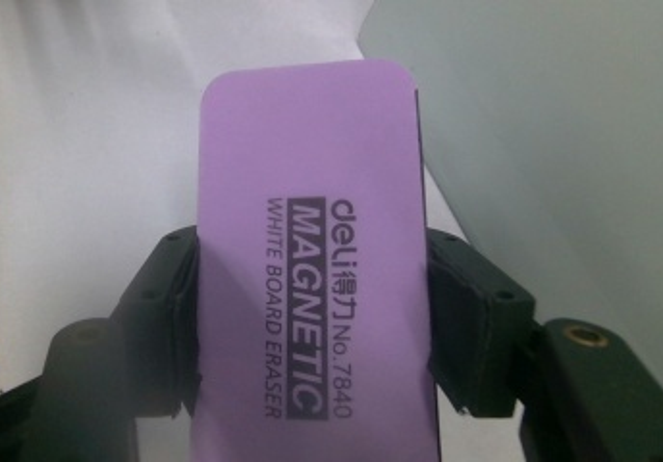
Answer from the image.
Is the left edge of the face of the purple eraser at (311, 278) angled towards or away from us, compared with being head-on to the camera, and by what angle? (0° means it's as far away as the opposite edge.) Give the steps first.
Normal (right, down, forward): [-0.04, -0.22, -0.97]
Result: 5 degrees away
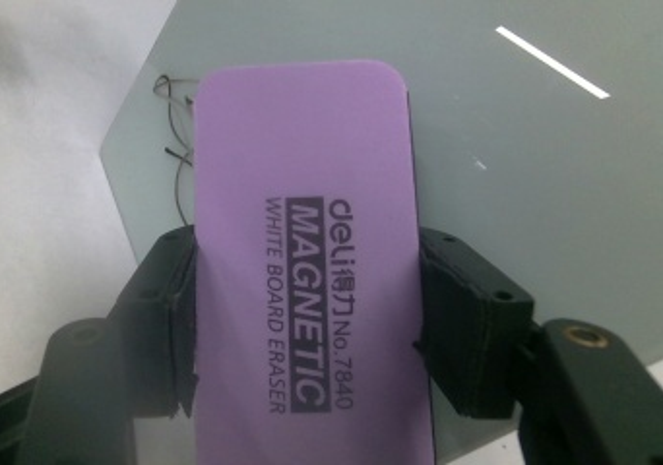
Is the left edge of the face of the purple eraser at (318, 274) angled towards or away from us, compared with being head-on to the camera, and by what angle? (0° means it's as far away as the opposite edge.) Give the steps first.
Normal (right, down, forward): [0.10, -0.04, -0.99]
Result: 4 degrees towards
